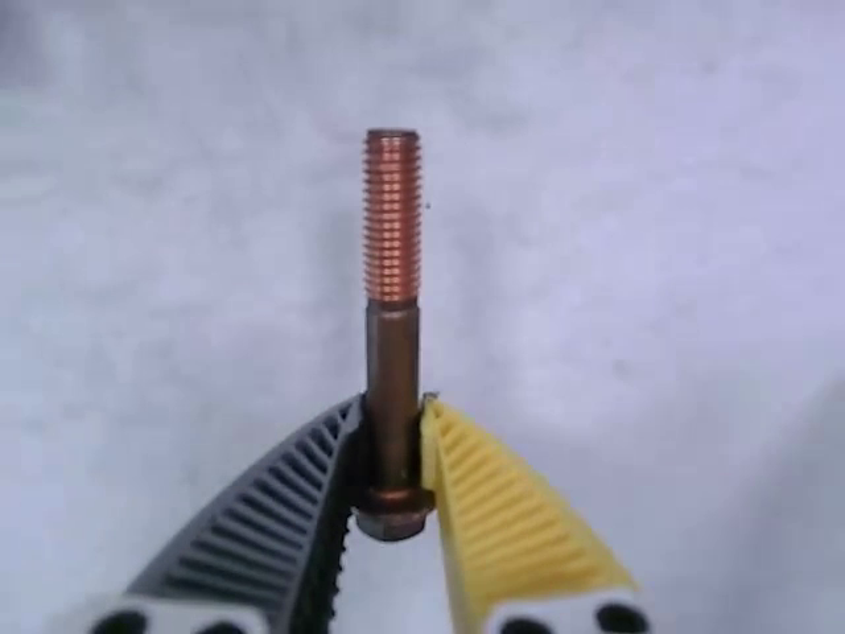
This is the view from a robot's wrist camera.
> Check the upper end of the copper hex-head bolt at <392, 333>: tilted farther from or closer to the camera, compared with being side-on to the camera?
Closer.
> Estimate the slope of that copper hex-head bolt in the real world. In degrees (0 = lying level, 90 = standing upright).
8°.
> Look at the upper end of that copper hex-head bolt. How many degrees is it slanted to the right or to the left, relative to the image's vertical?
0°.
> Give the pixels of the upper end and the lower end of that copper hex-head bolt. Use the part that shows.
<392, 129> and <392, 540>
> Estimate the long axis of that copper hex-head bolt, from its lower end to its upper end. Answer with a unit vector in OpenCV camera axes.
(0.01, -0.97, -0.24)
